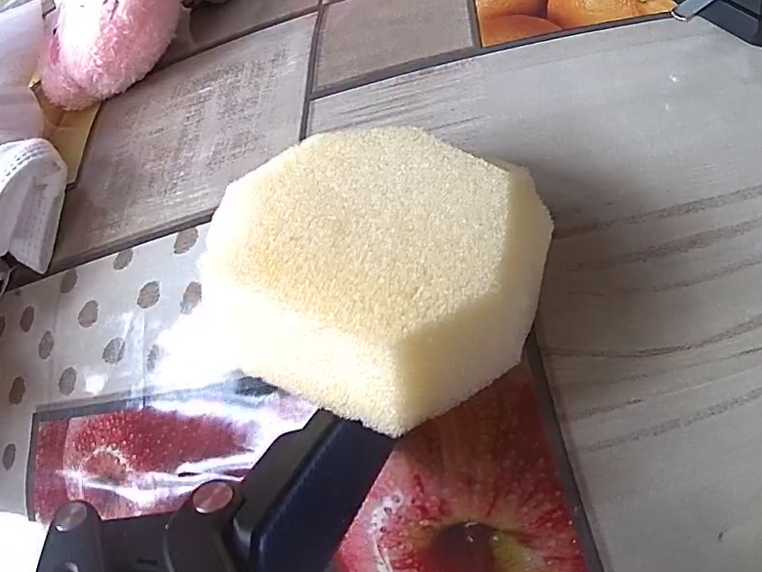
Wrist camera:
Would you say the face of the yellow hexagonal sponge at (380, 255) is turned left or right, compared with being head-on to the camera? left
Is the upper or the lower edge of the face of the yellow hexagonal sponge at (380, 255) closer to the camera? the lower edge
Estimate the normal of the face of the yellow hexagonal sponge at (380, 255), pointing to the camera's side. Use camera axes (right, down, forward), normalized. [-0.22, -0.57, -0.79]
